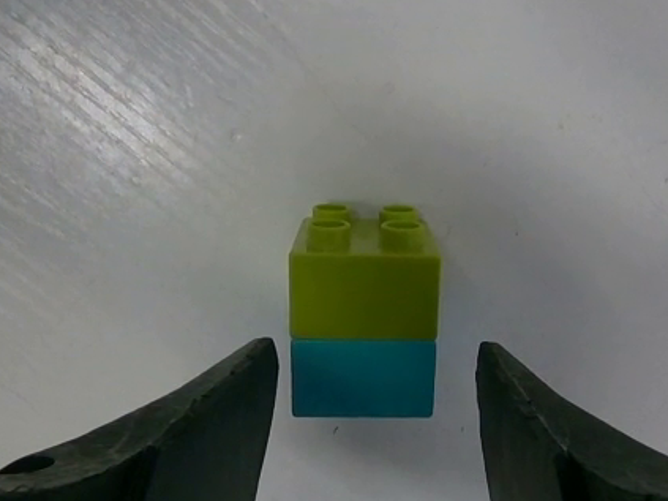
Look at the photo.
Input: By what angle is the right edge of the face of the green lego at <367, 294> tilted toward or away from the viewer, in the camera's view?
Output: 0°.
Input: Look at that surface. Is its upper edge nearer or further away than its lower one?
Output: Nearer.
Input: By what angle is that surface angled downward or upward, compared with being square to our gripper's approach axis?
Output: Upward by 34°.
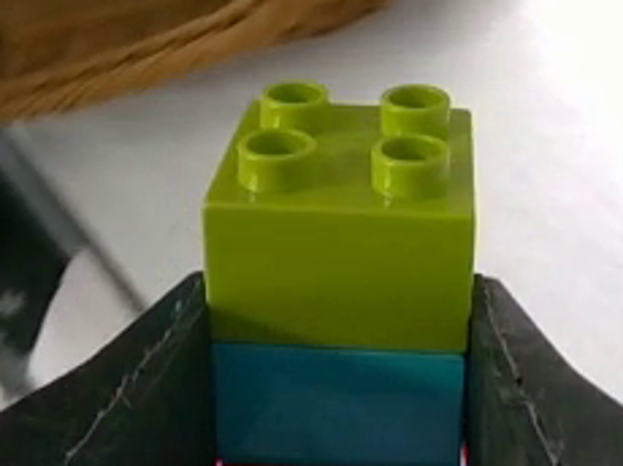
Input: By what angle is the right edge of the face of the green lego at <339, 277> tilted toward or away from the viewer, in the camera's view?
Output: Toward the viewer by 7°.
